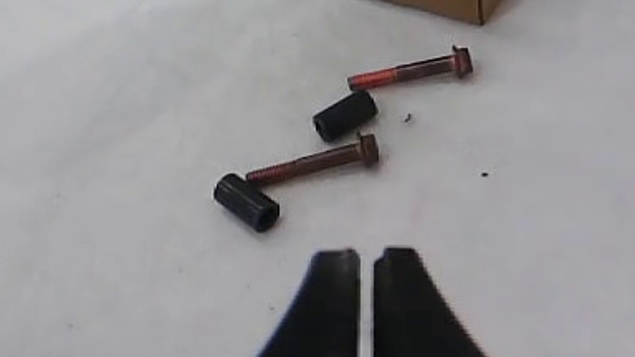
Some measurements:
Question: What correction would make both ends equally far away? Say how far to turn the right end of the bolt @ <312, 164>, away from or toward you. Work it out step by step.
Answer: Ends: right <378, 146>; left <246, 181>
Axis, left to right (right, down, forward): (0.96, -0.25, -0.10)
Result: turn it 6° away from me

